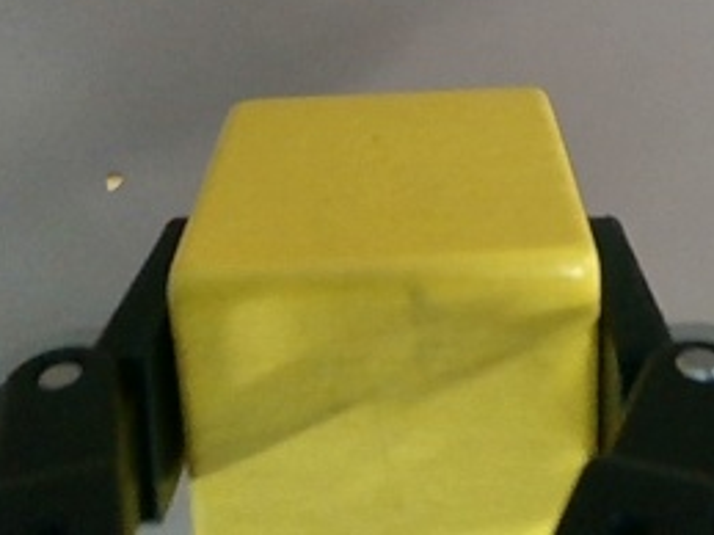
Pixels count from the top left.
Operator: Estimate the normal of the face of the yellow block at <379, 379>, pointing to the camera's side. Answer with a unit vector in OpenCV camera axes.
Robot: [-0.05, 0.56, -0.83]
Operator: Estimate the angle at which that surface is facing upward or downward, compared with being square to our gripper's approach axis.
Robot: Down by 7°
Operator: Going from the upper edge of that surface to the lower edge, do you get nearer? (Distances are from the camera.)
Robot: No
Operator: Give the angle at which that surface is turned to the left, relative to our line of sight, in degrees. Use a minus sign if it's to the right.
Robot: 2
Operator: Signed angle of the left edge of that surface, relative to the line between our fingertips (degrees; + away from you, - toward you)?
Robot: -2
